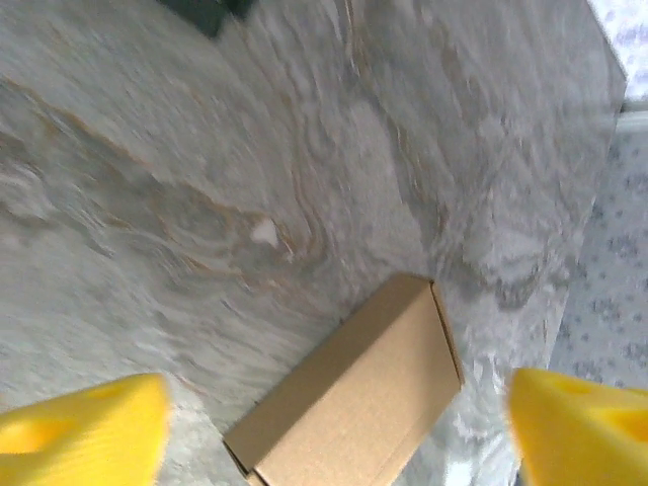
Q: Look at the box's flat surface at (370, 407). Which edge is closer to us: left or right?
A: Left
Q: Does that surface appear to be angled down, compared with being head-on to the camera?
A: Yes
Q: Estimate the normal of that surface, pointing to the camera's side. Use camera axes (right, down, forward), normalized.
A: x=0.60, y=0.16, z=-0.78
